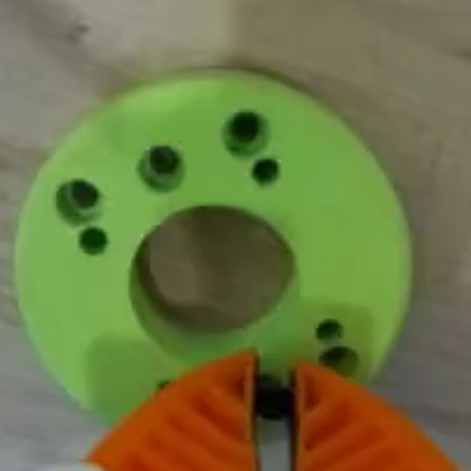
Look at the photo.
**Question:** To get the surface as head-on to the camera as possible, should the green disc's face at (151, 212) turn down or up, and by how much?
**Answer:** Turn it 14° up.

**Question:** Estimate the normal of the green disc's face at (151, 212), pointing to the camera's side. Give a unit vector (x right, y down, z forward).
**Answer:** x=0.03, y=0.27, z=-0.96

